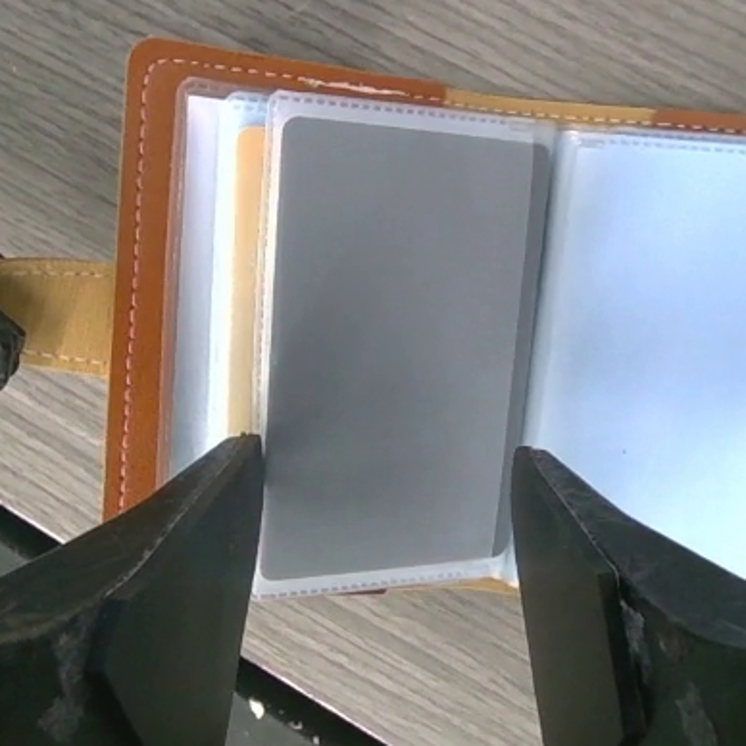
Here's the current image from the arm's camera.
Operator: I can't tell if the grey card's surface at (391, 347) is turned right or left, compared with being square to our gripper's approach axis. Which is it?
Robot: right
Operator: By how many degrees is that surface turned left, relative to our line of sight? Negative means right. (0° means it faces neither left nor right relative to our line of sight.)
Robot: -18
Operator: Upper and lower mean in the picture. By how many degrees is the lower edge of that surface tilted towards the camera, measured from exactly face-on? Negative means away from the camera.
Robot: -11
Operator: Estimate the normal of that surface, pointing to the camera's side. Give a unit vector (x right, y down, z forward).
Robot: x=0.28, y=0.22, z=-0.94
